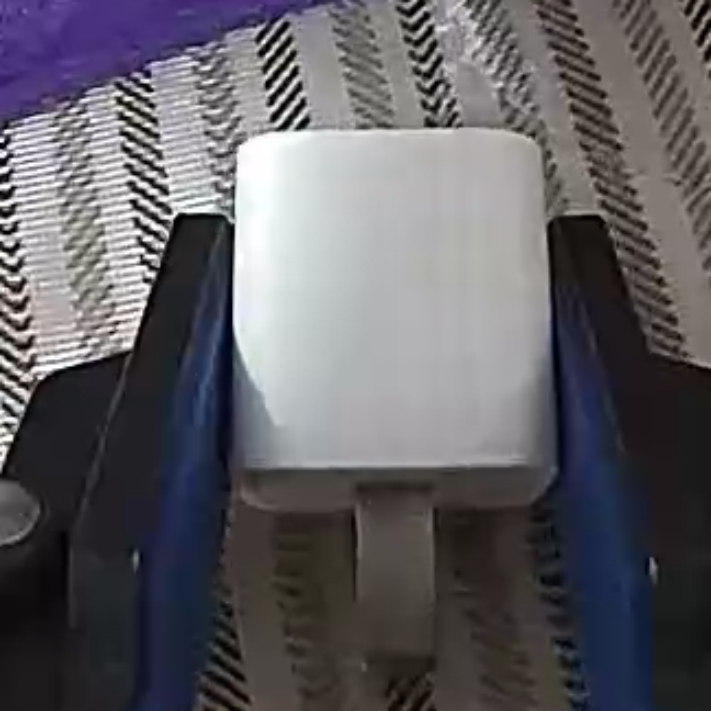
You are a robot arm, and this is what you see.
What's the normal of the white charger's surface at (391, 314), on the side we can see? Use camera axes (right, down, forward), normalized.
(0.05, -0.20, -0.98)

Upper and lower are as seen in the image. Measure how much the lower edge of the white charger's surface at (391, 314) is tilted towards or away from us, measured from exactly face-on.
13 degrees towards us.

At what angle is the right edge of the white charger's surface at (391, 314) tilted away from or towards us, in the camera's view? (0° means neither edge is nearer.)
4 degrees away from us.

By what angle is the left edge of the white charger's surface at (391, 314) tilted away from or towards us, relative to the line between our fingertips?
3 degrees towards us.

